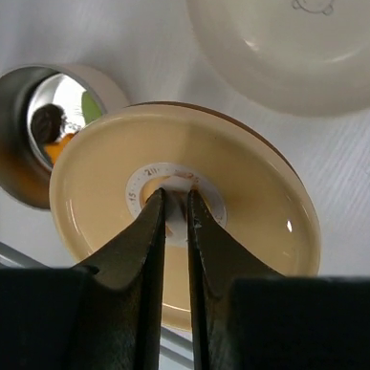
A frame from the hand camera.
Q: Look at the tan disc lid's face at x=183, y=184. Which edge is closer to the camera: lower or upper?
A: Upper.
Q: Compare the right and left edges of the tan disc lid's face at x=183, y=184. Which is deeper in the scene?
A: Left.
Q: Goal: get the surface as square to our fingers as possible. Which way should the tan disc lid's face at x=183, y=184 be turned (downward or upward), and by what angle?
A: Turn it down by 24 deg.
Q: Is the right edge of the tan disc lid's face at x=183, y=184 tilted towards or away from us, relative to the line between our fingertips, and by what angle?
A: Towards by 11 deg.
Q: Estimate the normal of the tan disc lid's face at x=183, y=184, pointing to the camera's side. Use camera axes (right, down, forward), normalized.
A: (-0.19, 0.52, -0.83)
